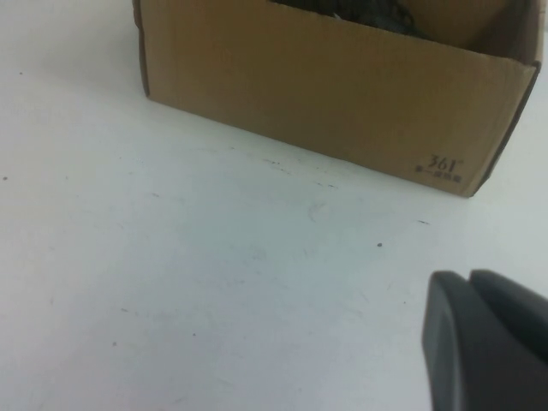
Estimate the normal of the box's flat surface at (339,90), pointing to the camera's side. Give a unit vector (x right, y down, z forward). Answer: x=-0.36, y=0.64, z=-0.68
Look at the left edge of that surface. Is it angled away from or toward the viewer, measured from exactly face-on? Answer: Away from the viewer.
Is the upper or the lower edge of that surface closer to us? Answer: The upper edge.
